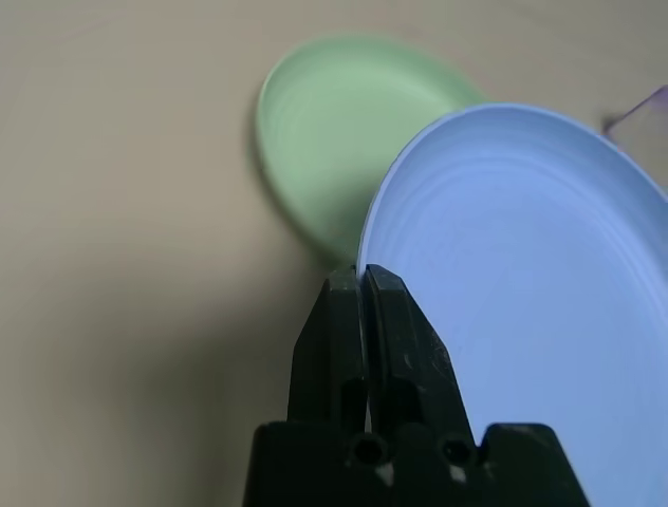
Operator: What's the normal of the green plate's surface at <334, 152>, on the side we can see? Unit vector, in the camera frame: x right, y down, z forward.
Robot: [0.35, -0.42, -0.84]
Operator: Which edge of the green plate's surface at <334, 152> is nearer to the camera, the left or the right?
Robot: the left edge
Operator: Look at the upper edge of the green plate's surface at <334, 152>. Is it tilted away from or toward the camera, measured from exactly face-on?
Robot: away from the camera
